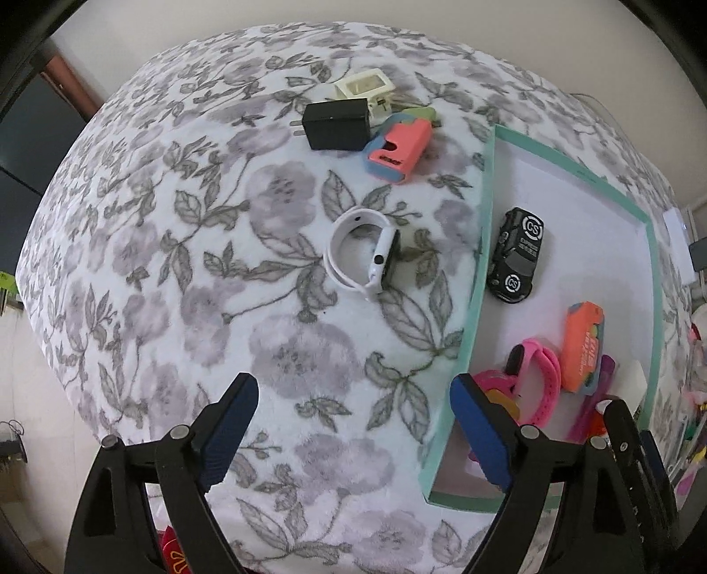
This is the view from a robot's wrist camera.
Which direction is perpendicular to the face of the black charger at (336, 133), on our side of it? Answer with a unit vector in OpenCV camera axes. [-0.14, 0.95, -0.28]
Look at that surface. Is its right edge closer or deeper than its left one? Closer.
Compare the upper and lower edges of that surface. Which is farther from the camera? Lower.
